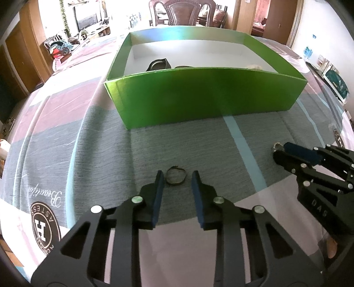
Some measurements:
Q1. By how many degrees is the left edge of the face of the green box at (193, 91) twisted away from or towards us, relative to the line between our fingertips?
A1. 10 deg towards us

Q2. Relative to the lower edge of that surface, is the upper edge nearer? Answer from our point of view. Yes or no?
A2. Yes

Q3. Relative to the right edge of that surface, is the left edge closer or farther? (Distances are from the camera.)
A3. Closer

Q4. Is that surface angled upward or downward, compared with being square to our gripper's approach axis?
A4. Downward

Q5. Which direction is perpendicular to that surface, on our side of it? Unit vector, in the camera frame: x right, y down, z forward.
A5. x=0.18, y=0.86, z=-0.48

